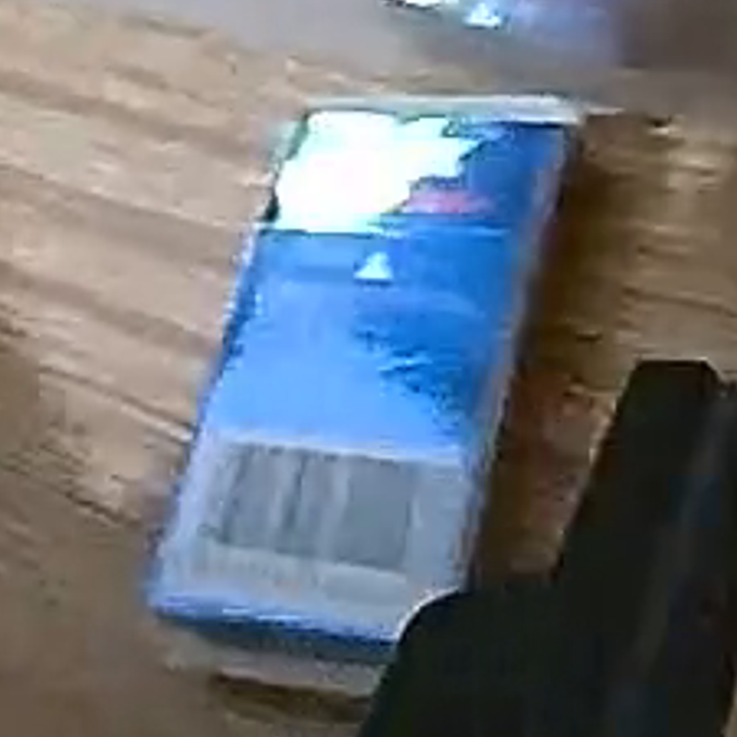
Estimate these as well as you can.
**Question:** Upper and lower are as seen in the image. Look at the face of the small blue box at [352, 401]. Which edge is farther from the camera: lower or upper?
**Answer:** The upper edge.

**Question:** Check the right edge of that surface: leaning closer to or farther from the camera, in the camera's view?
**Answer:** Closer to the camera.

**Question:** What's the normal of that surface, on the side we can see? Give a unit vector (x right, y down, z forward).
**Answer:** x=-0.43, y=-0.44, z=-0.79

